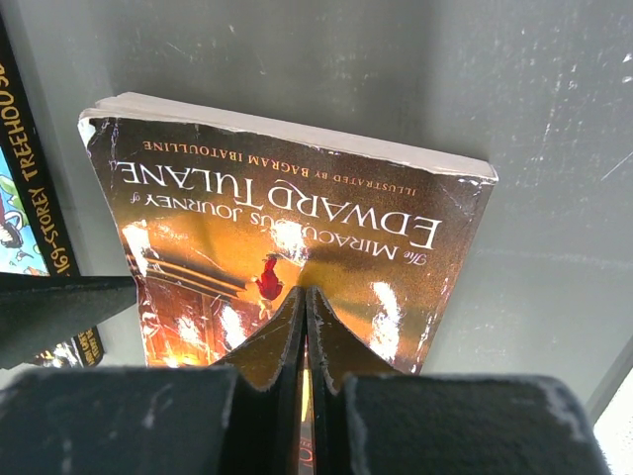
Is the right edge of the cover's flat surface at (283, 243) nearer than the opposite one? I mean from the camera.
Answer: yep
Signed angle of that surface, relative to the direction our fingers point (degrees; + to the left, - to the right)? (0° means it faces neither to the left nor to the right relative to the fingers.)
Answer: 14
